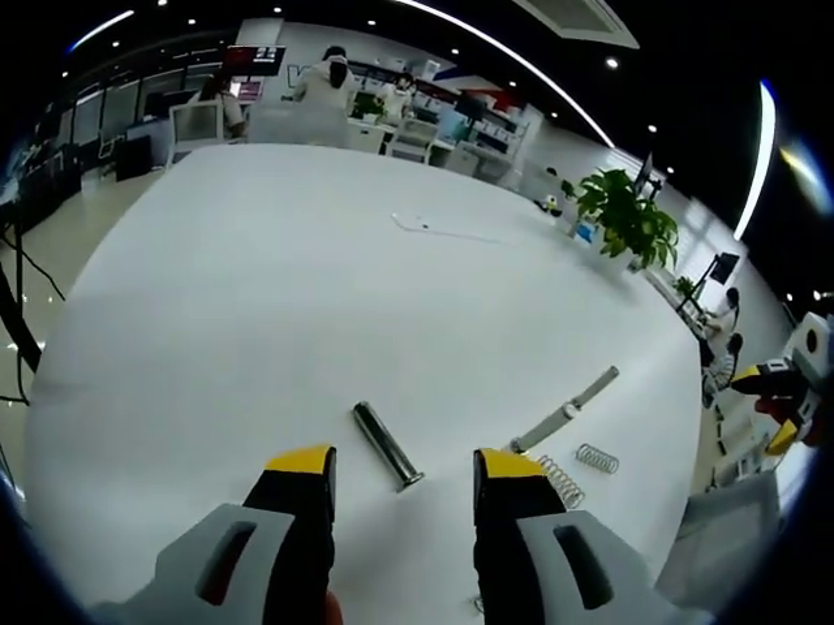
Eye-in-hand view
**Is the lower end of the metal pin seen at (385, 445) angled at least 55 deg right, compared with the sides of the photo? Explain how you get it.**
Ends: lower (414, 483); upper (356, 405)
Result: no

